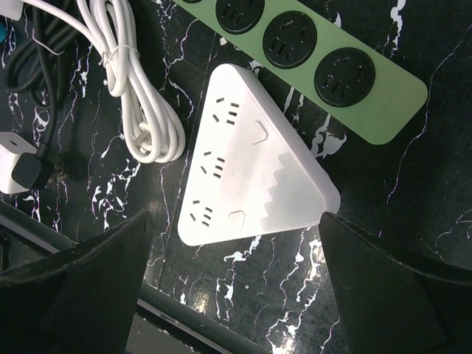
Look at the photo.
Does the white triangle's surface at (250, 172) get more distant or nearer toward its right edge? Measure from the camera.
Nearer
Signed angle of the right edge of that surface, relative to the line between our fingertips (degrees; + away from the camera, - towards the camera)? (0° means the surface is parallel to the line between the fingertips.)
-32
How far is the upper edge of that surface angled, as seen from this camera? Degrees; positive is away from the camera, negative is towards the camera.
-5
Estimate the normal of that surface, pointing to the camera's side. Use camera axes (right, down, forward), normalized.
[-0.54, 0.09, -0.83]
